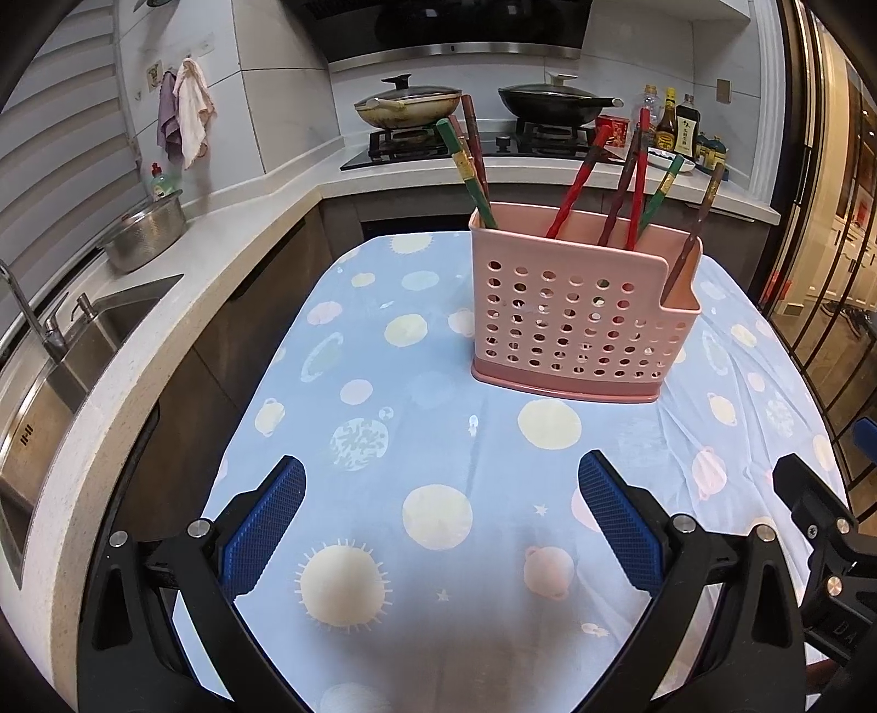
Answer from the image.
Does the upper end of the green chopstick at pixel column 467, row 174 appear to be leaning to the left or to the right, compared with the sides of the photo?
Left.
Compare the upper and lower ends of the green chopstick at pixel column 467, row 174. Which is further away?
Lower.
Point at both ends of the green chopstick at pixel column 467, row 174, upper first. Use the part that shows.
column 440, row 119 and column 493, row 230
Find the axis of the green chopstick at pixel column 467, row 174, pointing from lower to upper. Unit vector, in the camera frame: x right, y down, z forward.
x=-0.41, y=-0.46, z=-0.79
